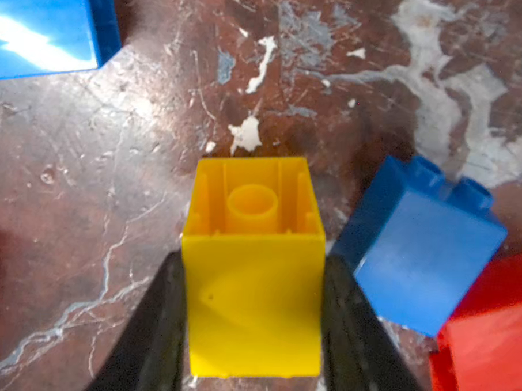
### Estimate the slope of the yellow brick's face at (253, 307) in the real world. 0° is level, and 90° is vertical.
2 degrees

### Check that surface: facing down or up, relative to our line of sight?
down

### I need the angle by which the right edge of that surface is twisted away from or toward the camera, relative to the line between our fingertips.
1 degree toward

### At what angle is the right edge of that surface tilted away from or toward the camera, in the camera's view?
1 degree toward

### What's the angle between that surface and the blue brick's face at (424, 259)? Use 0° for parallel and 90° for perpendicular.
1 degree

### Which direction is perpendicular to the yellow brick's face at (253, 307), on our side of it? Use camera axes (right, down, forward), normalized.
(0.00, 0.56, -0.83)

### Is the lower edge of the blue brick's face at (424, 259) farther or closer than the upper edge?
farther

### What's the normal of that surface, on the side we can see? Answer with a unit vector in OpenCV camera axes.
(0.01, 0.58, -0.82)

